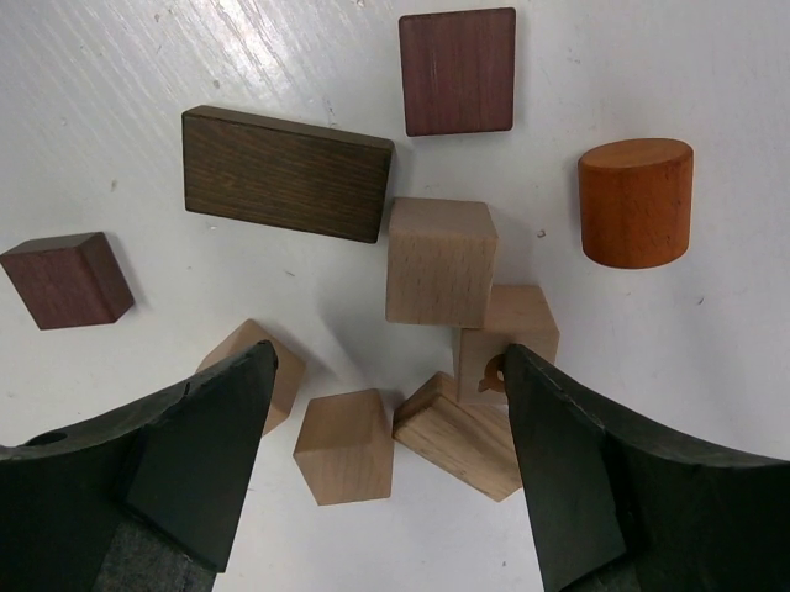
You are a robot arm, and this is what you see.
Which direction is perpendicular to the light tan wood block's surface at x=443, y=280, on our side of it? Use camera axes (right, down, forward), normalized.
x=-0.05, y=0.49, z=-0.87

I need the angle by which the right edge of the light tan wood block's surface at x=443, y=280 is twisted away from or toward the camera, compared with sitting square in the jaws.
toward the camera by 1°

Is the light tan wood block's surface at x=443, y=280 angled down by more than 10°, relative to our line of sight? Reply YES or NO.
YES

